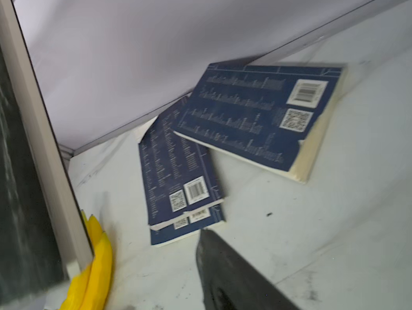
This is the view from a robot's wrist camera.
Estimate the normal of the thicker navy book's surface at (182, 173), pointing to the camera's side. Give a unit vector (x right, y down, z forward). x=-0.53, y=-0.32, z=-0.78
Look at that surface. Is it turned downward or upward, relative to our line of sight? Up
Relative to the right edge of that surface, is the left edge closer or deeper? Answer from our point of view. Deeper
